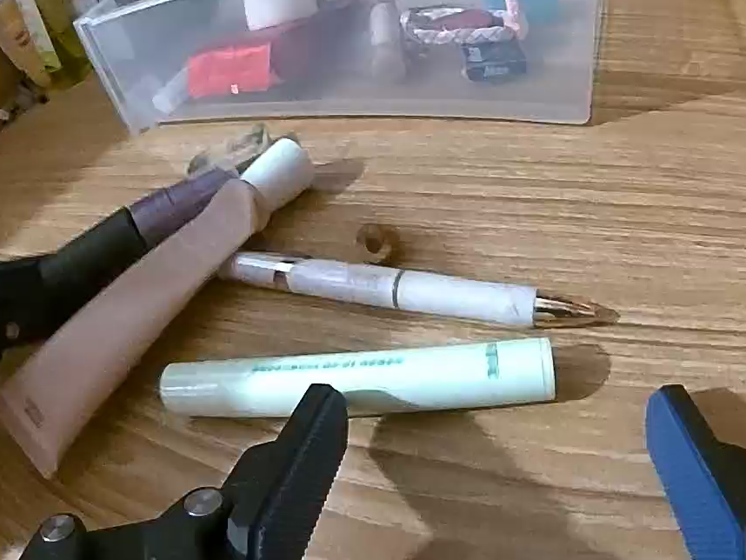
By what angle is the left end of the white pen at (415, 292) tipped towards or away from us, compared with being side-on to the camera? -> away from us by 23°
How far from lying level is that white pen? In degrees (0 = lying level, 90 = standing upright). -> 0°
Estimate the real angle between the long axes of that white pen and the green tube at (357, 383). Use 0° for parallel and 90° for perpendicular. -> 15°
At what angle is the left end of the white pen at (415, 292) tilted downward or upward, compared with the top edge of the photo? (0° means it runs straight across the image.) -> upward by 8°
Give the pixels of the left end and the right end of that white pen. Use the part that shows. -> (221, 264) and (611, 316)
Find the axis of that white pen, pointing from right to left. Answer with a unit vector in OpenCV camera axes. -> [-0.90, -0.12, 0.42]
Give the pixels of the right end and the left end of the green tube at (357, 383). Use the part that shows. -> (556, 368) and (159, 386)
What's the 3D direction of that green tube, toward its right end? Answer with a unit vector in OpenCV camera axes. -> [0.95, -0.09, -0.29]
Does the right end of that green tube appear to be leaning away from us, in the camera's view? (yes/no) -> no
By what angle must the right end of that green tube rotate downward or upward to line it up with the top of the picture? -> turn it downward by 3°
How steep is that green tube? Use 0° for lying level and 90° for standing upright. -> 1°
